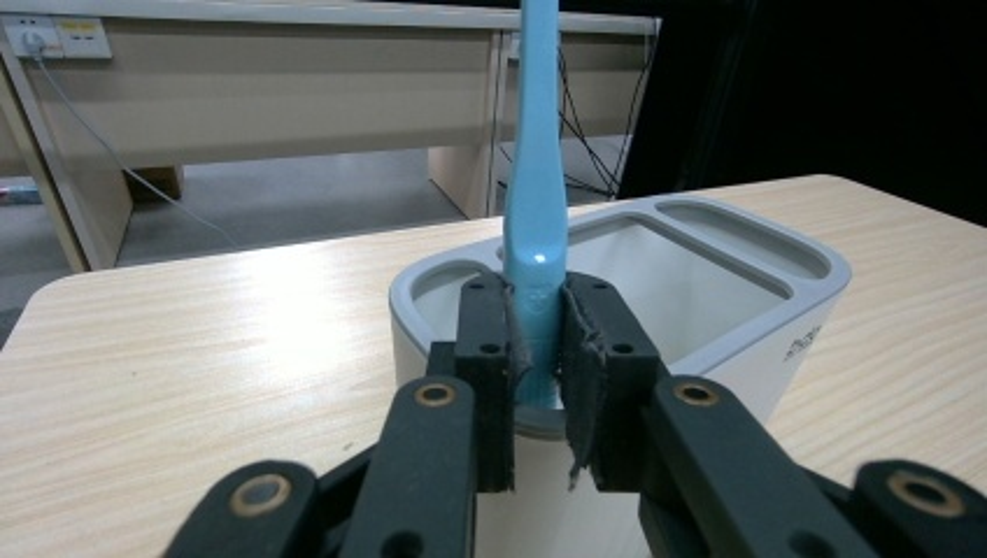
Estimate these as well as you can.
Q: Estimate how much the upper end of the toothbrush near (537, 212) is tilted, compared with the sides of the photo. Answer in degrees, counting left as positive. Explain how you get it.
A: Ends: upper (537, 0); lower (538, 405)
Result: 0
